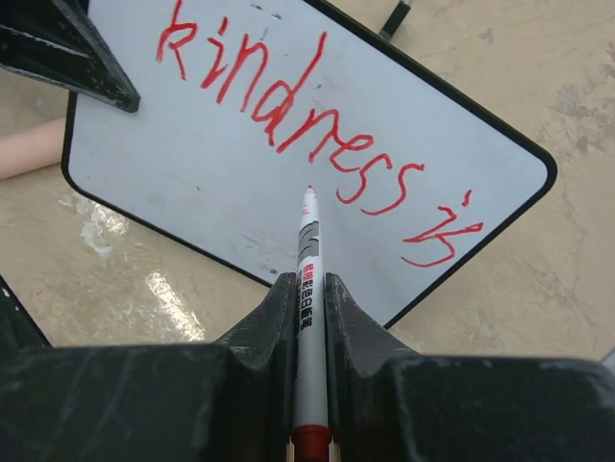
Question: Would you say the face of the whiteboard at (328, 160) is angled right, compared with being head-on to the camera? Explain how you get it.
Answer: Normal (right, down, forward): x=-0.24, y=0.56, z=-0.79
Result: No

